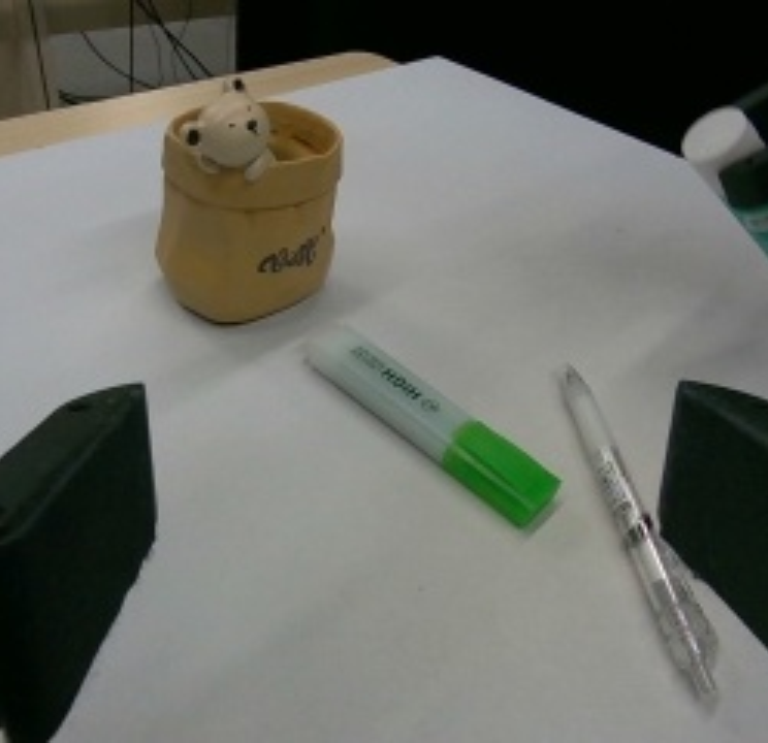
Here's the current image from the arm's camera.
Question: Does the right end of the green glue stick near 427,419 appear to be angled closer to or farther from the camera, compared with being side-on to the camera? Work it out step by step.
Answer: Ends: right 547,507; left 313,335
Axis, left to right (right, down, forward): [0.73, 0.53, -0.42]
Result: Closer

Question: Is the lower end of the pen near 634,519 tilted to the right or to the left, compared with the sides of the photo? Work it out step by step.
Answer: Ends: lower 716,697; upper 563,367
Result: Right

